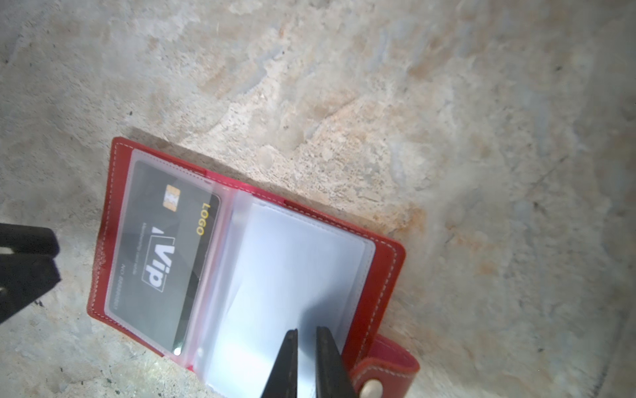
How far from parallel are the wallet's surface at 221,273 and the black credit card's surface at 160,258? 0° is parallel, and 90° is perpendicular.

1 degree

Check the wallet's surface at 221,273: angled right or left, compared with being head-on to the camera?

left

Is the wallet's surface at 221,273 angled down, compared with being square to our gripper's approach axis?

no

